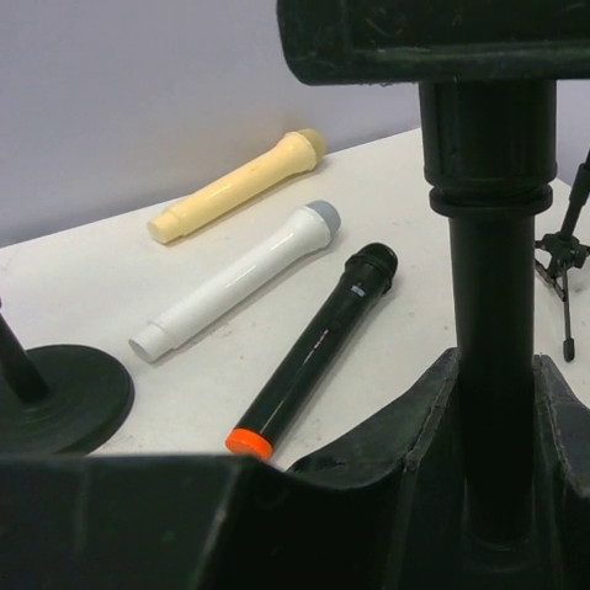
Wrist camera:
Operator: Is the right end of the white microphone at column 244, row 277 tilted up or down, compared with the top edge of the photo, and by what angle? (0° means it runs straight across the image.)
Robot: 37 deg up
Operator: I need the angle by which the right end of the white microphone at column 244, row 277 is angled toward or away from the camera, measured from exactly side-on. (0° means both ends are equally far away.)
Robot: 25 deg away
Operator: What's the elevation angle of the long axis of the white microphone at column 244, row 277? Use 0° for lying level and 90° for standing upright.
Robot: 4 deg
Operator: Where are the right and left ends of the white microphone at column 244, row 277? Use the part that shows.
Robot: column 335, row 209 and column 139, row 355
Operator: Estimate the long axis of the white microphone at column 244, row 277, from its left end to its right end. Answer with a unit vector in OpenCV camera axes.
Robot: (0.66, -0.60, 0.45)
